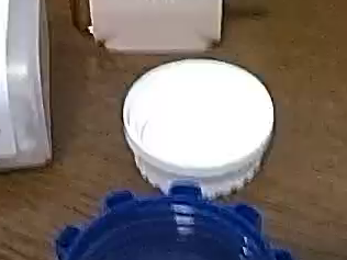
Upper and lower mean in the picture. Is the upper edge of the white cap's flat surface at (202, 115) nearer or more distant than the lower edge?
more distant

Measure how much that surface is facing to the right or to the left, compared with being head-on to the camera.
left by 1 degree

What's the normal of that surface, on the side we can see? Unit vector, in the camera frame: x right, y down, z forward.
x=-0.04, y=-0.67, z=-0.74

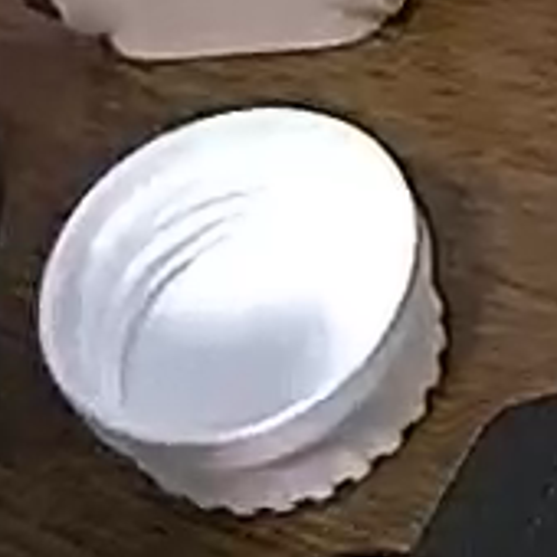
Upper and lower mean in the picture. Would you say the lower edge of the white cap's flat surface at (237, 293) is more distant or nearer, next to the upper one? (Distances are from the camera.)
nearer

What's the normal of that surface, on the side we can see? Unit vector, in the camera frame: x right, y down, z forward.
x=-0.37, y=-0.56, z=-0.74

